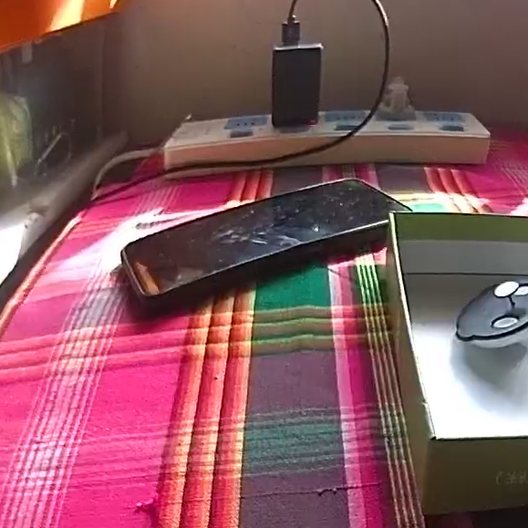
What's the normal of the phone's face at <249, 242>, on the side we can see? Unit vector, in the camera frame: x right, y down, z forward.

x=-0.10, y=-0.87, z=-0.48

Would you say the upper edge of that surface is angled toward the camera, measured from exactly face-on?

No.

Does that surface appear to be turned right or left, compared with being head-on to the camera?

Left.

